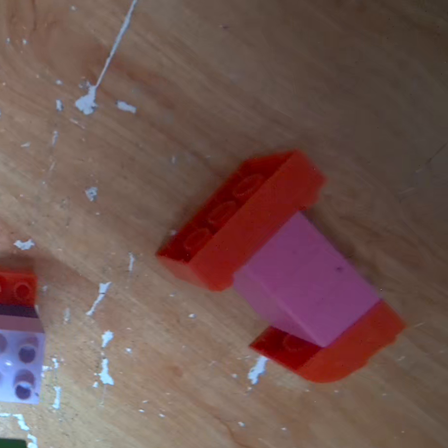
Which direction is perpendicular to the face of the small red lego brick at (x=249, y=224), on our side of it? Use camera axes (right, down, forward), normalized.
x=0.55, y=0.06, z=-0.83
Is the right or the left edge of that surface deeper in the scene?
right
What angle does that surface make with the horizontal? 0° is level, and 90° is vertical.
1°
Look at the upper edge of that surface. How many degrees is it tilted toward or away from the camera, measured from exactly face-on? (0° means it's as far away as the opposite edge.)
5° toward
